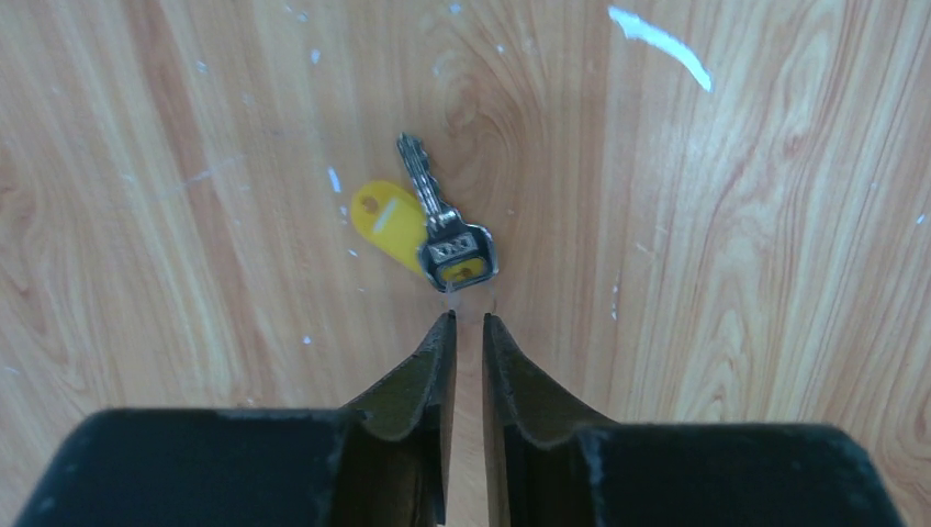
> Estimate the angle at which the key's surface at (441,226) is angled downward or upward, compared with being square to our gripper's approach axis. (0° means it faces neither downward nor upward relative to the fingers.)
32° up
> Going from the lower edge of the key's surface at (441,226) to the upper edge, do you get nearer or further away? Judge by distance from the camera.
Nearer
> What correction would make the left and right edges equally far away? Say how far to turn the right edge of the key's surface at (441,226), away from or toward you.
Turn it 10° away from me
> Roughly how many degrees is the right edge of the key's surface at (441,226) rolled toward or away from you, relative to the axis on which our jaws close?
6° toward
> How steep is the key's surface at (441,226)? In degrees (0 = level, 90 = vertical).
8°
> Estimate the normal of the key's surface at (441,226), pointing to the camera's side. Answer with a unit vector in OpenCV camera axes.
[-0.12, 0.31, -0.94]
